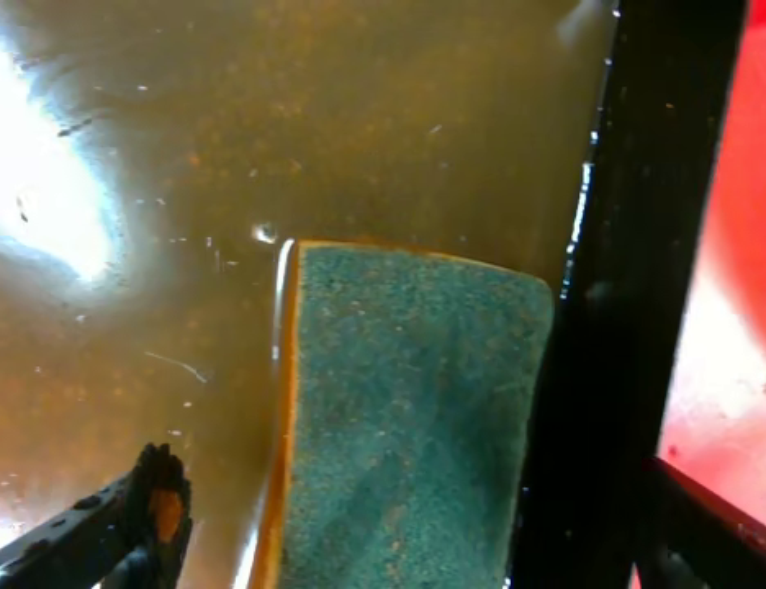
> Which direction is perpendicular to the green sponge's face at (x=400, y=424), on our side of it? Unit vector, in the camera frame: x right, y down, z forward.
x=0.15, y=0.06, z=-0.99
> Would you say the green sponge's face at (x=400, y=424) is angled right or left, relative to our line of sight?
right
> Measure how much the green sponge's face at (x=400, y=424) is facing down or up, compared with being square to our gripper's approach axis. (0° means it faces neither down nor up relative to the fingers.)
22 degrees up
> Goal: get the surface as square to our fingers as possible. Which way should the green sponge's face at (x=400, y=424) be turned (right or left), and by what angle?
turn it 12 degrees left
